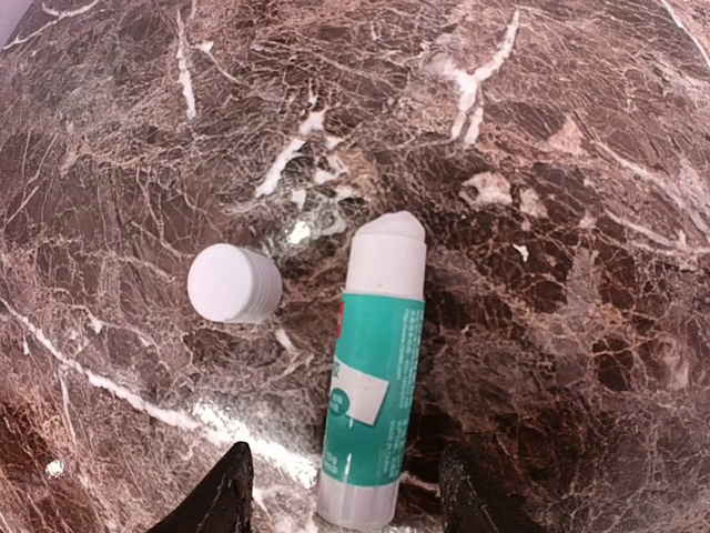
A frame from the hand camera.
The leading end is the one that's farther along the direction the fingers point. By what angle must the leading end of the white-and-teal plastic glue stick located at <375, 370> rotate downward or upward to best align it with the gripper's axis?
turn it 57 degrees down
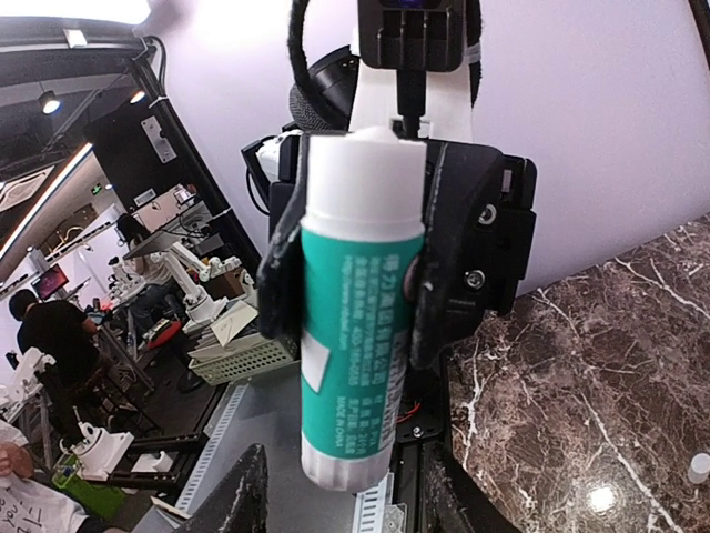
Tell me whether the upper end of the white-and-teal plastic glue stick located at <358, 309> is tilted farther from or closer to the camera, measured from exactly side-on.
closer
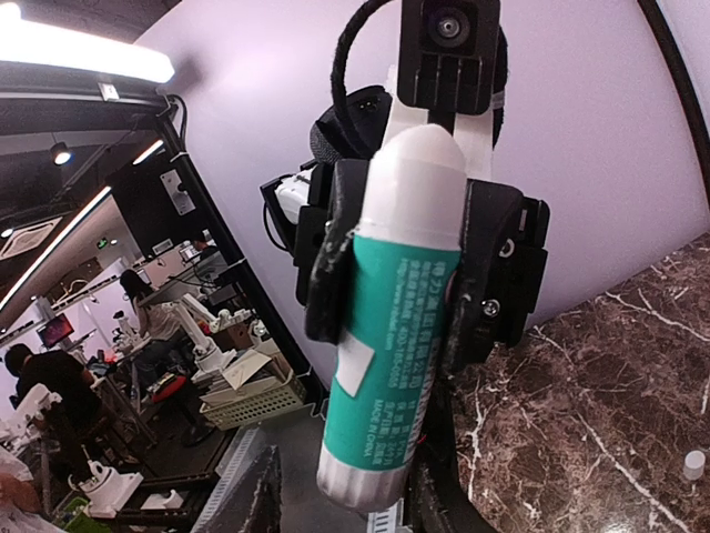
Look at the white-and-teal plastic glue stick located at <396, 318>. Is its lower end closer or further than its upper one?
further
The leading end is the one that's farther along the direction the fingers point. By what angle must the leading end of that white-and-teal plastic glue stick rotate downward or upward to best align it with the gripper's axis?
turn it 73 degrees down
